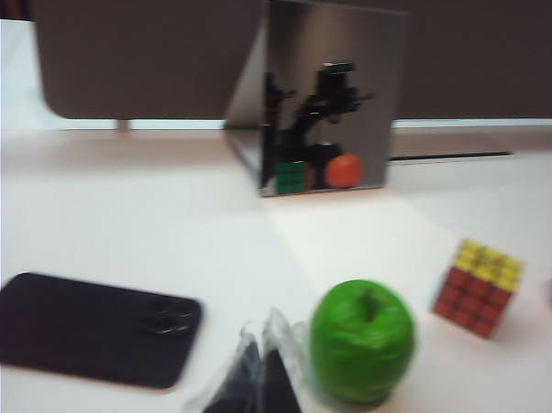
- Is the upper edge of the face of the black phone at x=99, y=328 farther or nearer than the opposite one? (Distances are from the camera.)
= Farther
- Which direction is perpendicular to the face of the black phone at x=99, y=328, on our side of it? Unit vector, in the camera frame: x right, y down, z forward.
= (0.12, -0.82, -0.56)
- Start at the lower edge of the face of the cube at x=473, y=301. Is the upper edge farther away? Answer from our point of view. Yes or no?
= No
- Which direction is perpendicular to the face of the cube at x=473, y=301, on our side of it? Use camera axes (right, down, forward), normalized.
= (-0.49, 0.40, -0.78)
